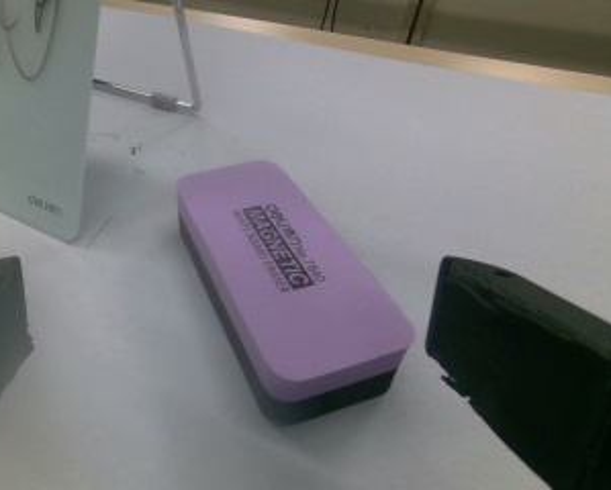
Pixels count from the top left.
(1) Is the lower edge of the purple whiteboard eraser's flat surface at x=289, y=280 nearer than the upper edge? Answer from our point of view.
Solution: yes
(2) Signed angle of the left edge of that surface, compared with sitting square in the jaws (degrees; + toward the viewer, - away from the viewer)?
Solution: -4
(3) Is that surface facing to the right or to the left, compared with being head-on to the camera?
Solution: right
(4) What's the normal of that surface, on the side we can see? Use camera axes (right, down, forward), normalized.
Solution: x=0.13, y=-0.71, z=-0.69
